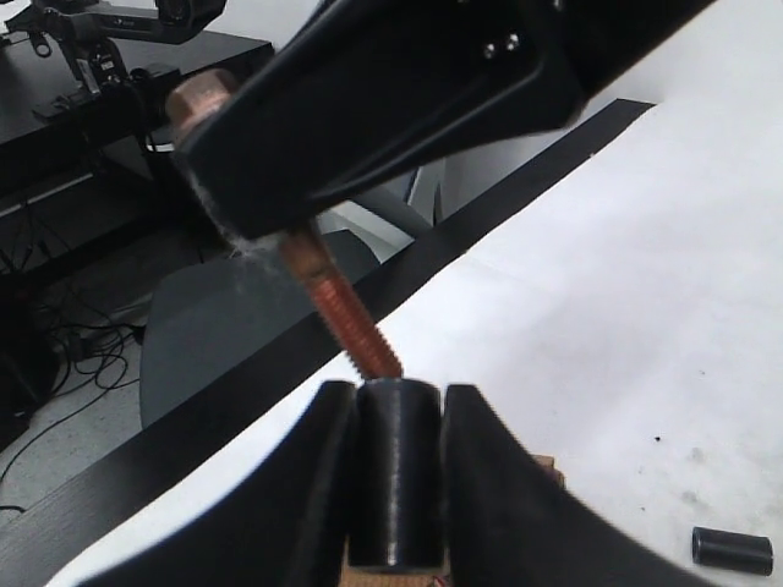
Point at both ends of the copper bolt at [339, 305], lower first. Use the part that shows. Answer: [388, 383] and [291, 227]
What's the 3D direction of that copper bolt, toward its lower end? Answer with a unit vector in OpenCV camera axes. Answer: [0.50, 0.84, 0.22]
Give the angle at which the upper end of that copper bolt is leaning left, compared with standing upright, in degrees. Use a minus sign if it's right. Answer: 19
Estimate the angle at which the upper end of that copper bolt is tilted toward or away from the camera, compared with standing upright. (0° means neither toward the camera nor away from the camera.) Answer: Away from the camera by 27°
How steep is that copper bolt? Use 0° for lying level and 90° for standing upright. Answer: 59°
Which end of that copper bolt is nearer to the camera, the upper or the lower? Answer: The upper end
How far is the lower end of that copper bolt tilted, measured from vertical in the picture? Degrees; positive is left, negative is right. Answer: -32
